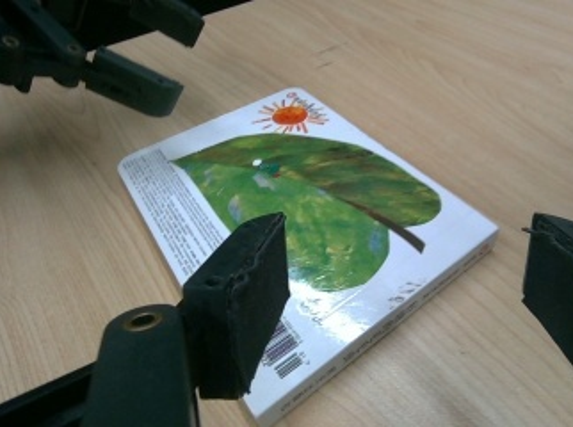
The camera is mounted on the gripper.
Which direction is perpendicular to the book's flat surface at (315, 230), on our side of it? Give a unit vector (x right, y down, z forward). x=-0.21, y=-0.67, z=-0.71
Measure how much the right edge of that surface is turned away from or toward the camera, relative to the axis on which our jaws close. 3 deg toward
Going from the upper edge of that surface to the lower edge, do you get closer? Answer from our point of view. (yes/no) yes
